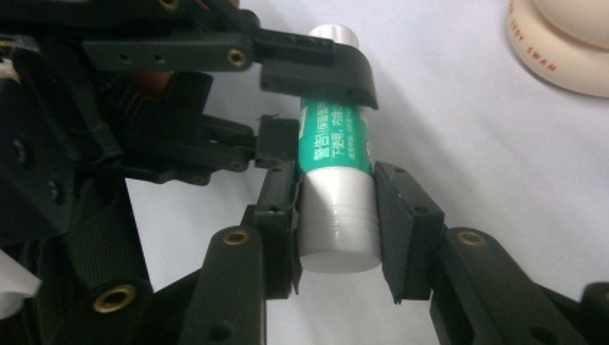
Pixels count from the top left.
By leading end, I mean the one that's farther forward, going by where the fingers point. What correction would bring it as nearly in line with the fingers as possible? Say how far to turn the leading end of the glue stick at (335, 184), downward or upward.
Turn it down by 47°.

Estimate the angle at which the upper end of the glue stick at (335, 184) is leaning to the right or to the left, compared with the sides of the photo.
Left by 4°.

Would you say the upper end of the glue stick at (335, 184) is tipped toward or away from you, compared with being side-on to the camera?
Away.

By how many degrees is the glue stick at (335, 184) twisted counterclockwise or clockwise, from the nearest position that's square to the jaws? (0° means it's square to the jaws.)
CCW by 1°.

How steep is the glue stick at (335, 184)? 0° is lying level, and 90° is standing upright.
4°.

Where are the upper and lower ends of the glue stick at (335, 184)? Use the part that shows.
(330, 97) and (341, 272)

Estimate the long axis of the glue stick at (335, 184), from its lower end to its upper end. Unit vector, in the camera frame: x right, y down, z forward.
(-0.02, -0.90, 0.43)

